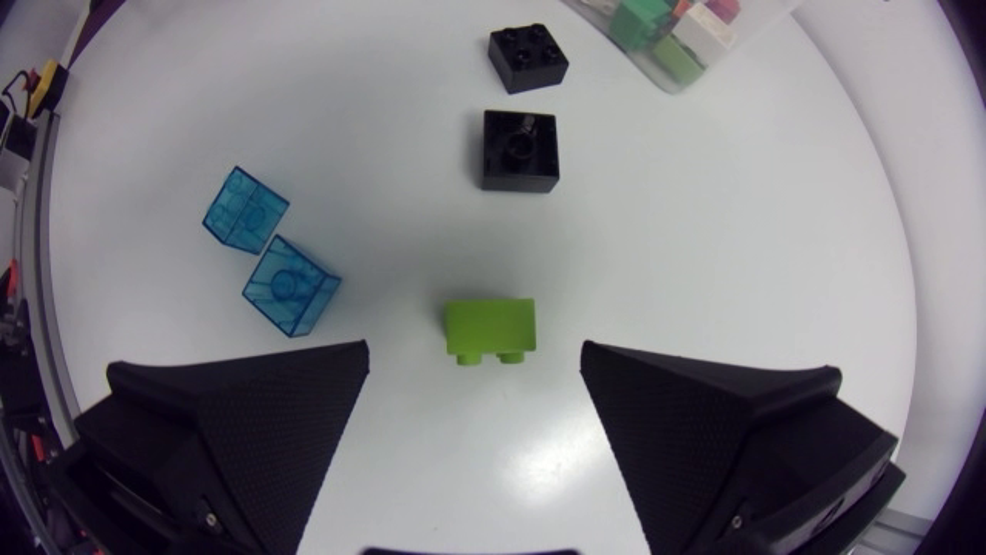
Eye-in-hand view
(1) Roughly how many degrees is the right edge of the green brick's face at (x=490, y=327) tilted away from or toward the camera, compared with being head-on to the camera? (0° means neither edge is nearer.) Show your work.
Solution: Normal (right, down, forward): x=0.09, y=-0.10, z=-0.99
Result: away by 5°
